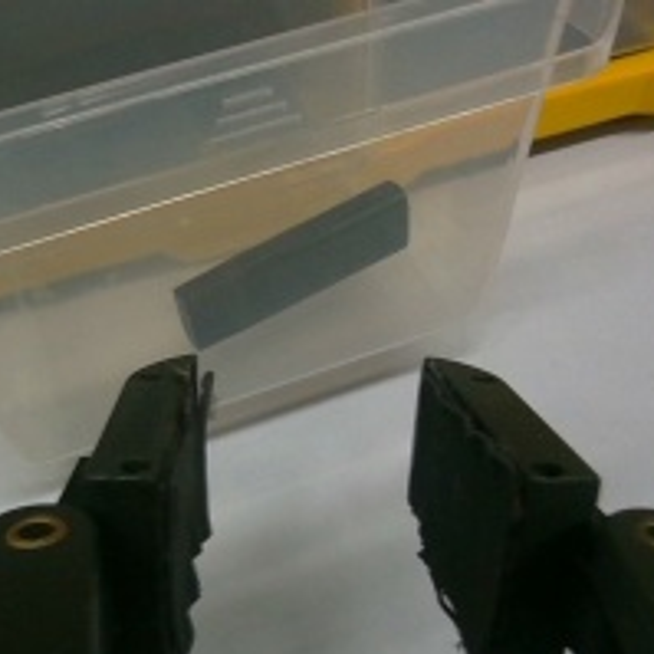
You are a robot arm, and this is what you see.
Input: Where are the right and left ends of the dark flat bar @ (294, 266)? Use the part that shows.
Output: (411, 208) and (181, 323)
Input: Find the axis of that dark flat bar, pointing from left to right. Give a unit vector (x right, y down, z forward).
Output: x=0.90, y=-0.43, z=-0.01
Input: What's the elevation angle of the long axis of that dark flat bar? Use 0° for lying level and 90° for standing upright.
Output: 18 deg.
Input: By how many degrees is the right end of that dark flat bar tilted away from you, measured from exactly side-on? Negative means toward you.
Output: -1
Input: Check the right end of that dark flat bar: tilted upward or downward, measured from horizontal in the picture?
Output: Upward.
